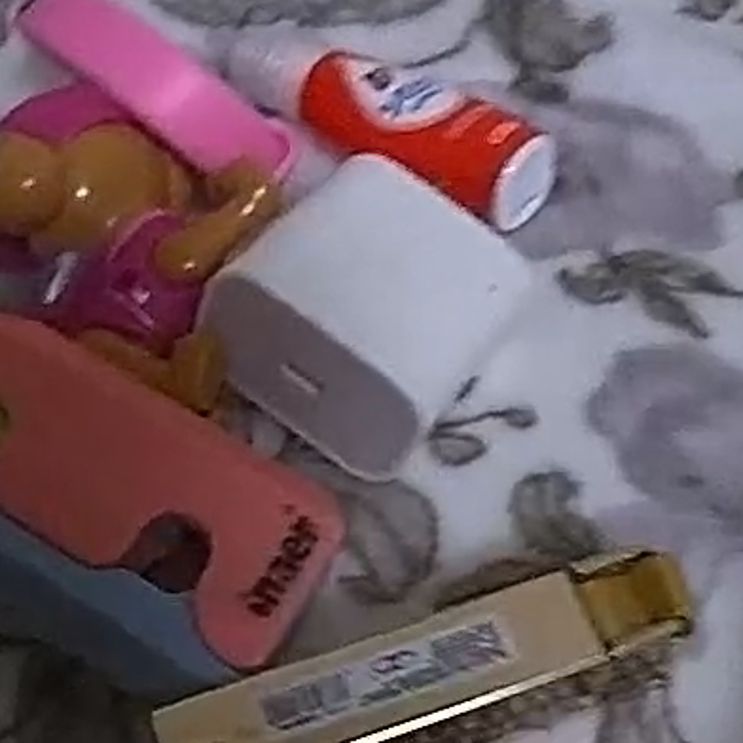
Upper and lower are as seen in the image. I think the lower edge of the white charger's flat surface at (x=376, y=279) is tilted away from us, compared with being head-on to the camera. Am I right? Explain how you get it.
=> Normal (right, down, forward): [0.31, -0.54, -0.78]
Result: no
